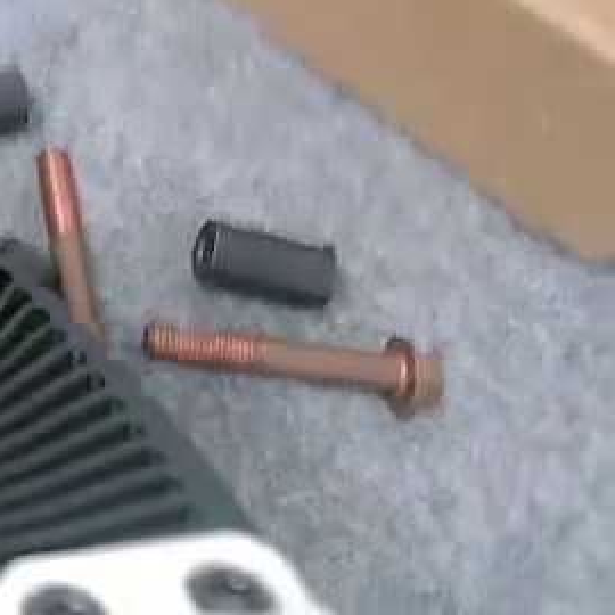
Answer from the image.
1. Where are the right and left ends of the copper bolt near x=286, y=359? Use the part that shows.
x=443, y=380 and x=143, y=339
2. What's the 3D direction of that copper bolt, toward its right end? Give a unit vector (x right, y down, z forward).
(0.93, 0.09, 0.35)
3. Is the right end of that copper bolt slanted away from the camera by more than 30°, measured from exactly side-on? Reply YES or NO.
NO
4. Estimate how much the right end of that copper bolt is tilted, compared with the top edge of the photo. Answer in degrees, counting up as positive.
-8
